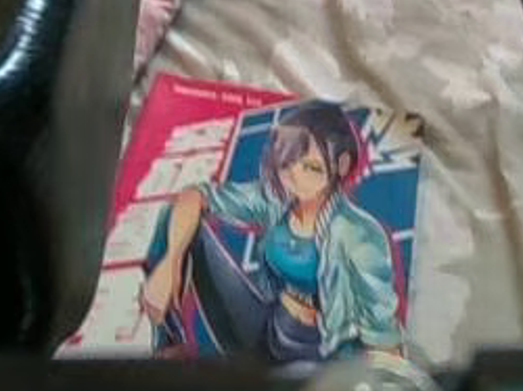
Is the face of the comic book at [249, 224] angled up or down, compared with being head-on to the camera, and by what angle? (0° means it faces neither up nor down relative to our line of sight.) 26 degrees up
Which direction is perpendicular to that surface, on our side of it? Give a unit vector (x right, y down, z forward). x=0.00, y=-0.47, z=-0.88
